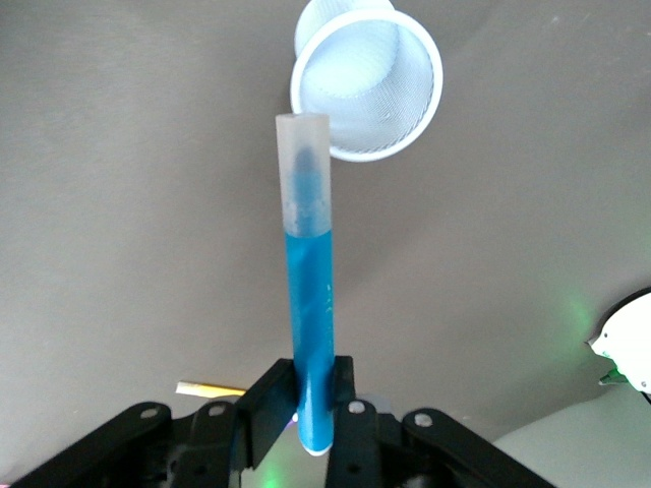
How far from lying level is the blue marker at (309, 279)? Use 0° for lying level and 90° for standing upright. 21°
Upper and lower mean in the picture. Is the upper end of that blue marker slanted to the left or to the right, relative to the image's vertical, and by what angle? 2° left
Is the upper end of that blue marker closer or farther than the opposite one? closer
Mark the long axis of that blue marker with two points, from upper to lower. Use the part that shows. (302, 113) and (317, 455)
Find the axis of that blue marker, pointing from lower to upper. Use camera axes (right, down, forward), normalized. (-0.02, -0.94, -0.35)
